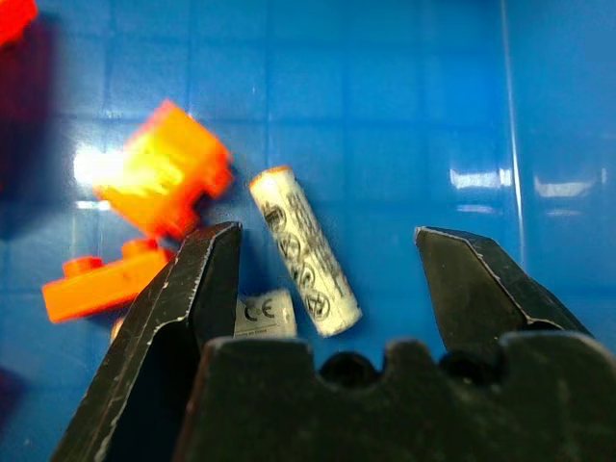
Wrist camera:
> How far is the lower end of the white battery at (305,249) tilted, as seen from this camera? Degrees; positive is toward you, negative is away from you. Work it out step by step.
Ends: lower (343,330); upper (267,170)
Axis, upper to lower (right, down, forward): (0.43, 0.90, -0.11)
Result: 4
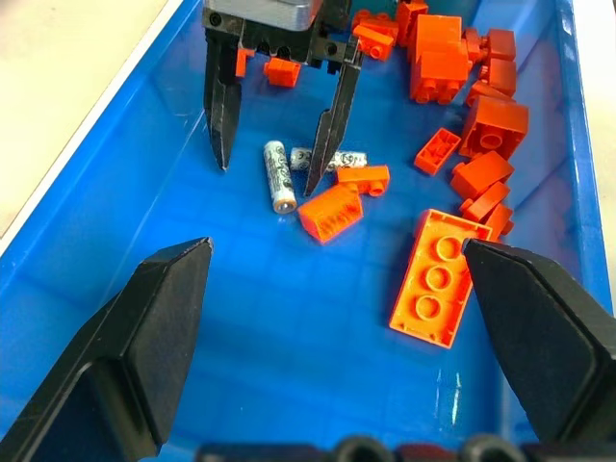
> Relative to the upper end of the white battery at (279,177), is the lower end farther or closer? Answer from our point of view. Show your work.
Ends: lower (287,213); upper (271,141)
Axis, upper to lower (right, down, forward): (0.21, 0.84, -0.50)
Result: Closer.
